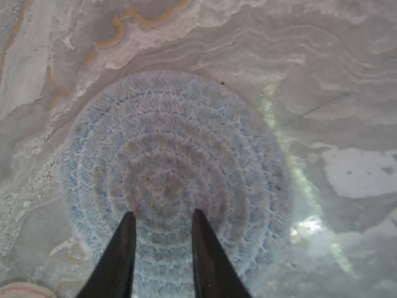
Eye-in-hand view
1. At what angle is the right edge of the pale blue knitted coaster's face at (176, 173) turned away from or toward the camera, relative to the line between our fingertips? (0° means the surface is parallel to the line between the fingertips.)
11 deg toward
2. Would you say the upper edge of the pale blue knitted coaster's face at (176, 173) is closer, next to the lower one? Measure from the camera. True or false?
True
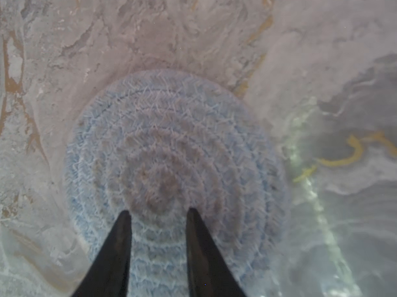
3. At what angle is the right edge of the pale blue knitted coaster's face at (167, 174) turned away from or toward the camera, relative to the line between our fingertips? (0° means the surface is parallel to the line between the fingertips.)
15 deg toward
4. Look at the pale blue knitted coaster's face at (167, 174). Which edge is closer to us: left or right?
Right
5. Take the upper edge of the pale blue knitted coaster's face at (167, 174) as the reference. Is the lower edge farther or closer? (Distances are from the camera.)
Farther
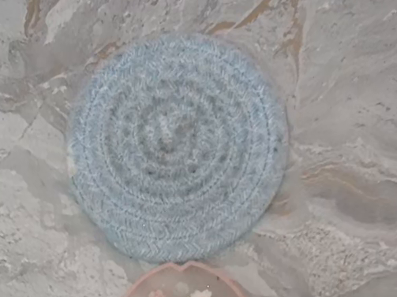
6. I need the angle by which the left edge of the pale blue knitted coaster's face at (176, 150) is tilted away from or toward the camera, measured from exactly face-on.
0 deg
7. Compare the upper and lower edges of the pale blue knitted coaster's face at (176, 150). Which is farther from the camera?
Upper
